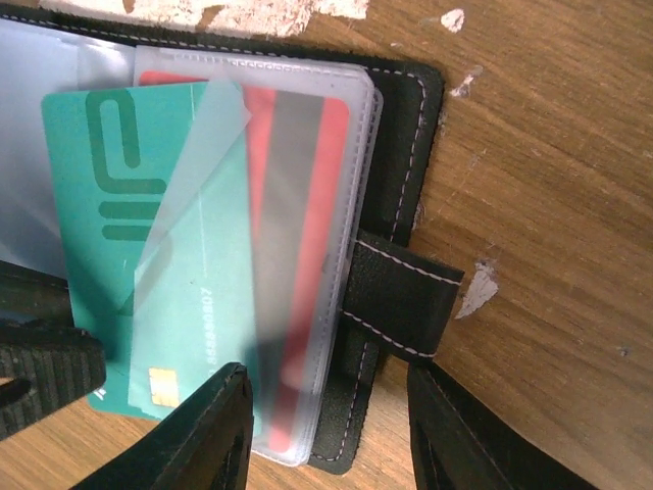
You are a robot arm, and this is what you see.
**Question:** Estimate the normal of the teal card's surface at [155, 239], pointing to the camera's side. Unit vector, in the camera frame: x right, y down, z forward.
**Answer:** x=-0.27, y=0.20, z=-0.94

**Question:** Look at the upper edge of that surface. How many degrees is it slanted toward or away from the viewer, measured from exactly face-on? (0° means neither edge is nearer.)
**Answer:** 14 degrees toward

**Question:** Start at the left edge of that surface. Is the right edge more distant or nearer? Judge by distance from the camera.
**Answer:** nearer

